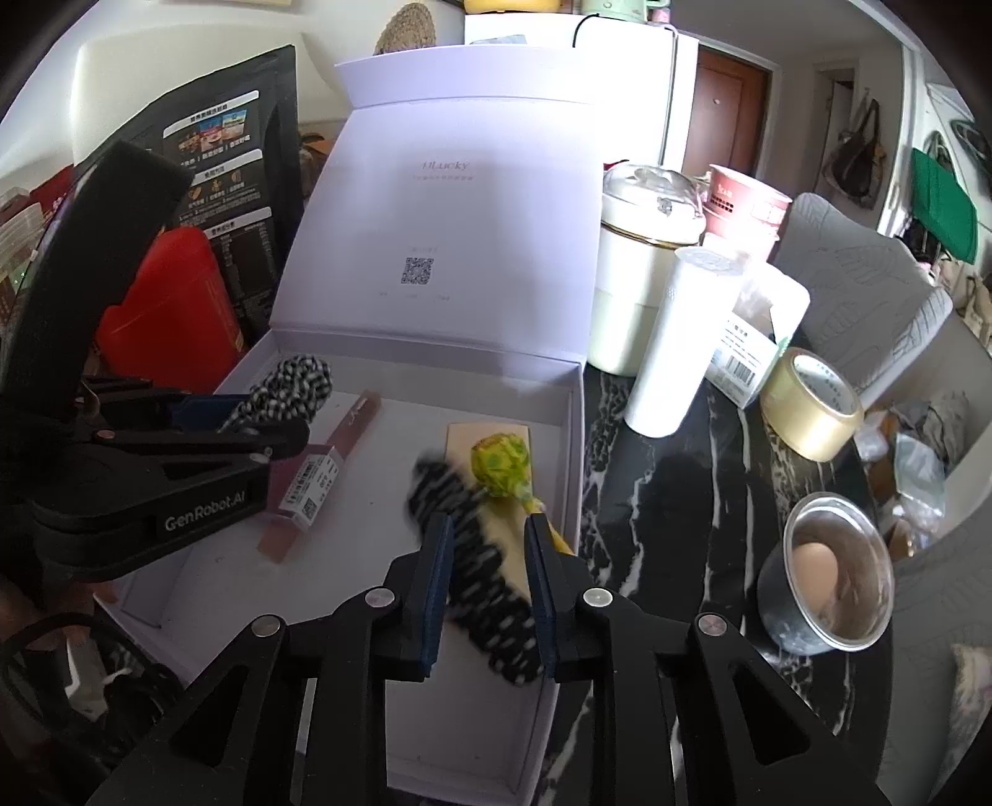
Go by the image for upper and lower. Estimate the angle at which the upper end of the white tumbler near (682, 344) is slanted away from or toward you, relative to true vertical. 2 degrees toward
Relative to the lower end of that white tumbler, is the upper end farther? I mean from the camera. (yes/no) no
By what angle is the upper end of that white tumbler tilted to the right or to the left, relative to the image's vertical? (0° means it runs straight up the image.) 20 degrees right
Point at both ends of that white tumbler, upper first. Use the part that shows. (711, 250) and (646, 436)
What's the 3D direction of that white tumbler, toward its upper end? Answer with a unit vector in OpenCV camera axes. x=0.01, y=-0.72, z=-0.70
